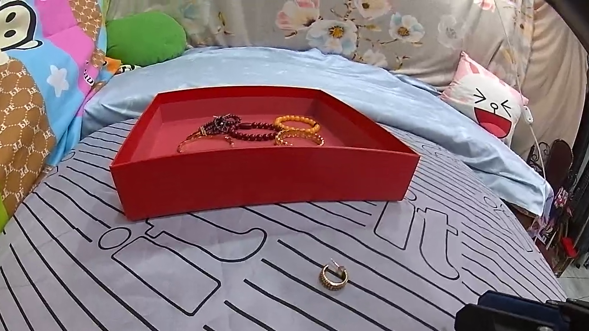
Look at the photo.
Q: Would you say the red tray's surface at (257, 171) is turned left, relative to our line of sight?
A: no
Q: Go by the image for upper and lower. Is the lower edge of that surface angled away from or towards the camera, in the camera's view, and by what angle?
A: away from the camera by 31°
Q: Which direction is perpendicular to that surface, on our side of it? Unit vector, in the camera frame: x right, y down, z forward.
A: [0.28, 0.50, -0.82]
